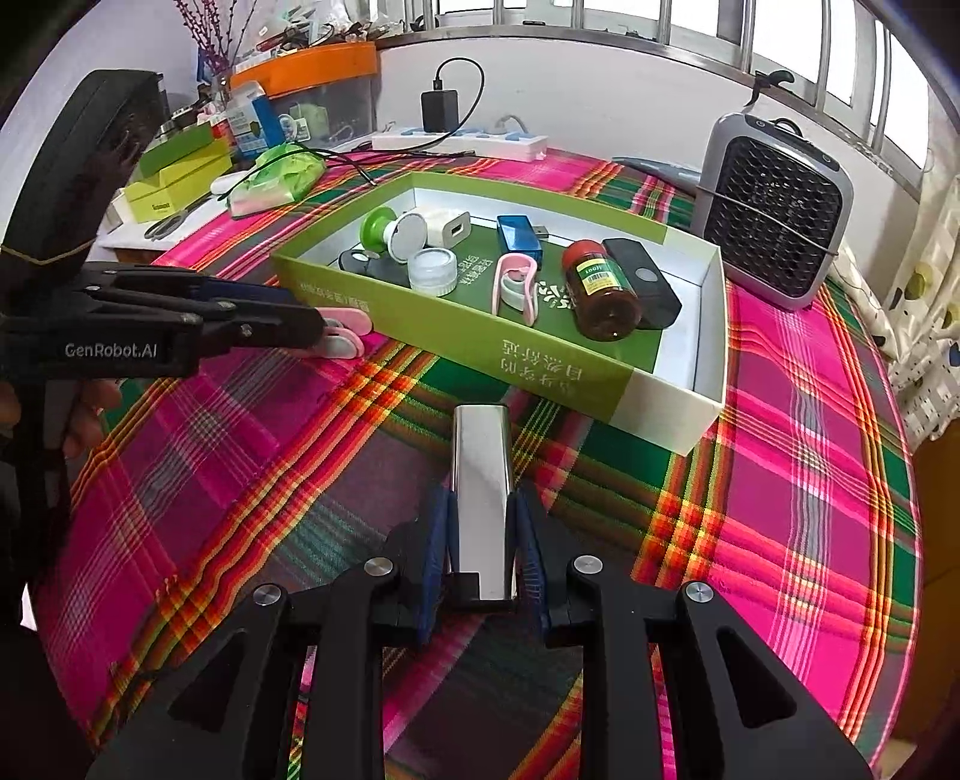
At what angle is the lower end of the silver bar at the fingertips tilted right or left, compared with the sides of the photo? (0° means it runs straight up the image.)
right by 2°
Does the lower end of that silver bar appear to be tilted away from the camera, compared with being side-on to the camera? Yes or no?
no
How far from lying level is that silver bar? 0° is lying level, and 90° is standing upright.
0°
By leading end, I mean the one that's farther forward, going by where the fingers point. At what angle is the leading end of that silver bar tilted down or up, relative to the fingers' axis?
up by 38°
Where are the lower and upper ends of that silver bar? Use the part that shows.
<485, 607> and <477, 404>
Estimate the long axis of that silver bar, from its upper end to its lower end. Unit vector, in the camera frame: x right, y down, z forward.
(0.03, 0.77, -0.64)
